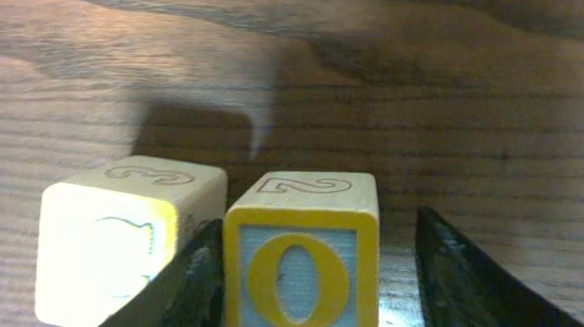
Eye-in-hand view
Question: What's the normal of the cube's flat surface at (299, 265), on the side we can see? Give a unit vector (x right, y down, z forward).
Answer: [-0.15, 0.16, -0.97]

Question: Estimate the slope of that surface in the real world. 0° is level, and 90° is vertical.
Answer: 2°

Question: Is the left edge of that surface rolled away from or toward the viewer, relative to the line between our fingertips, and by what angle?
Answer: away by 6°

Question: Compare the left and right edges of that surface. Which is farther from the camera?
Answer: left

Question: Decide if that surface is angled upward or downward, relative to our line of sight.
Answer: down

